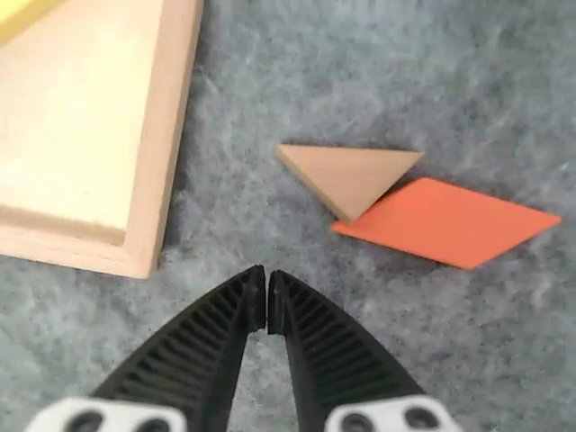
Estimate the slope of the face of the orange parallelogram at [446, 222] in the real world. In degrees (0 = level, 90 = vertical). 1°
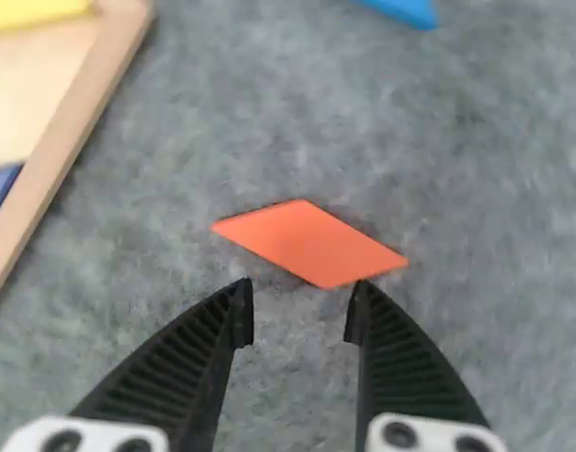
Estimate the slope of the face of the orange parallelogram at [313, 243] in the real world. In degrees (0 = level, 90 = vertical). 1°
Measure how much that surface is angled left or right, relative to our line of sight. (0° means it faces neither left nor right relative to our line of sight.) 16° right
